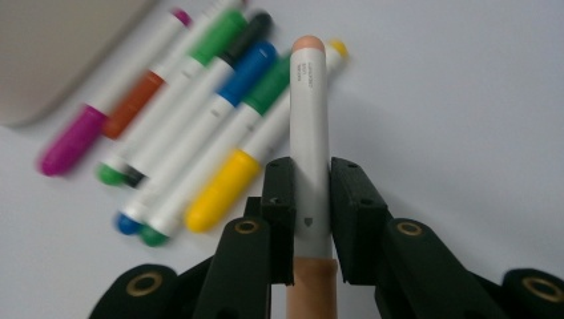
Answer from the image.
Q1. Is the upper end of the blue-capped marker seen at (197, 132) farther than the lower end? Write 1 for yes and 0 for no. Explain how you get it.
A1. Ends: upper (269, 43); lower (119, 230)
Axis, lower to upper (right, down, forward): (0.56, -0.80, 0.22)
Result: 1

